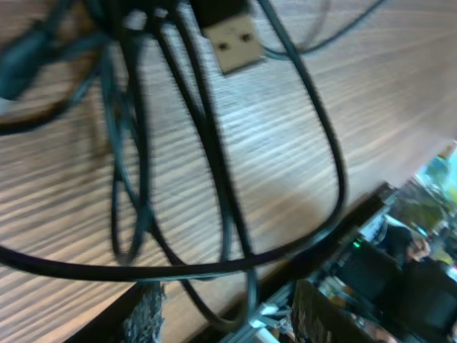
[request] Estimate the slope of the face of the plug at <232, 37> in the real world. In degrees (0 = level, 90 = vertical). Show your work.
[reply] Normal (right, down, forward): (-0.15, 0.04, -0.99)
Up: (0.65, 0.48, -0.59)
Result: 59 degrees
